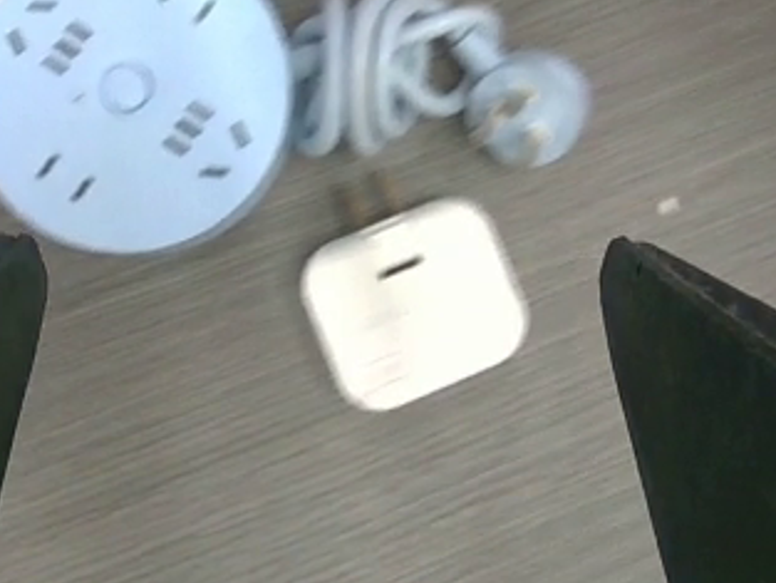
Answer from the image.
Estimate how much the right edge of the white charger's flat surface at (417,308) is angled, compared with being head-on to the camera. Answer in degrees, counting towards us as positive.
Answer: -10
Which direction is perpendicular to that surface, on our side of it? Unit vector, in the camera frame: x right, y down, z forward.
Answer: (0.14, -0.02, -0.99)
